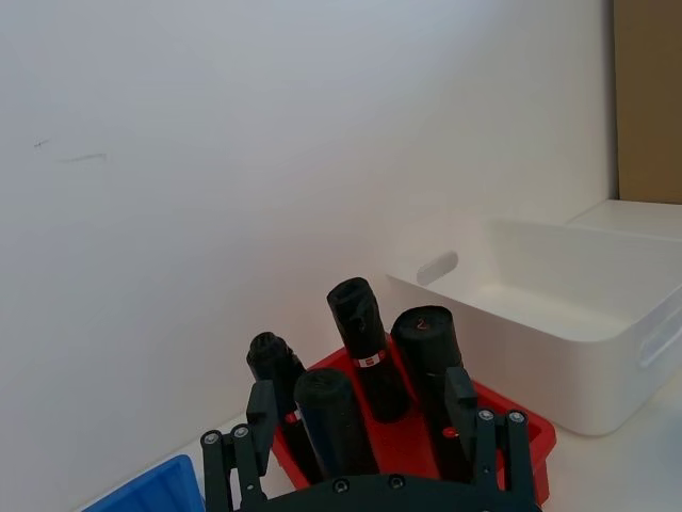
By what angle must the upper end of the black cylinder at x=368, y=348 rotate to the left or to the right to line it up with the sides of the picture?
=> Turn it right by 22°
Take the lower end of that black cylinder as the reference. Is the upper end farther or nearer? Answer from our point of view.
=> Nearer
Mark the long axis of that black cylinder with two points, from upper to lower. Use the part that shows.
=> x=342, y=282 and x=397, y=419
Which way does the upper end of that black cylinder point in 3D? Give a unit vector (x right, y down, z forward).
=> x=-0.33, y=-0.86, z=-0.38
